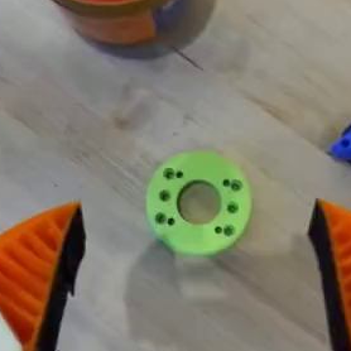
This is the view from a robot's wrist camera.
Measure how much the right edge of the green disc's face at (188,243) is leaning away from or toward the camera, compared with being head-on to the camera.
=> toward by 1°
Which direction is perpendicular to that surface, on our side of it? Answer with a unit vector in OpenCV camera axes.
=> x=-0.04, y=-0.19, z=-0.98
